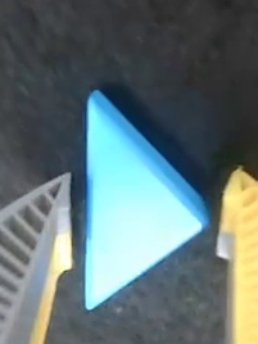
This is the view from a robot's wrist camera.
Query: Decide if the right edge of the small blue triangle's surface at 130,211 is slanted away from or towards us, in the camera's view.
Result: towards us
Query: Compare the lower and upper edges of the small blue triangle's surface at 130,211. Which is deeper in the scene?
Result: the lower edge
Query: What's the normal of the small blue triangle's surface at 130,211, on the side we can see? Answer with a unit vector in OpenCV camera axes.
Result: [-0.17, 0.41, -0.90]
